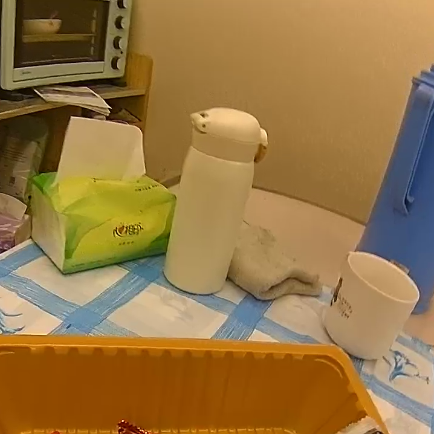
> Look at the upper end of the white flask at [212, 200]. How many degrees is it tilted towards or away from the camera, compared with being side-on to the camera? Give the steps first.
Ends: upper [232, 108]; lower [189, 293]
Axis, lower to upper (right, down, forward): (0.24, -0.90, -0.37)
Result: 21 degrees towards
